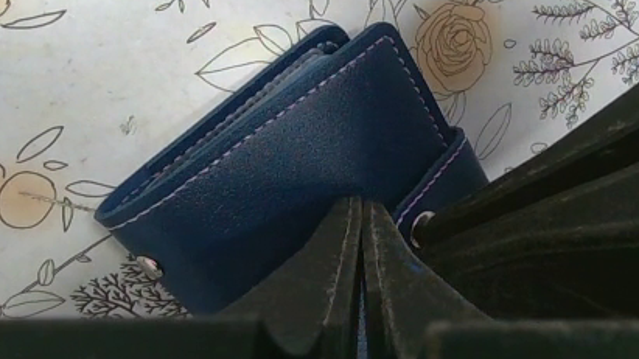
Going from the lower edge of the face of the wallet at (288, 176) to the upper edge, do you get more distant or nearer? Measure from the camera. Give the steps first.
Normal (right, down, forward): (0.37, 0.24, -0.90)
Result: Nearer.
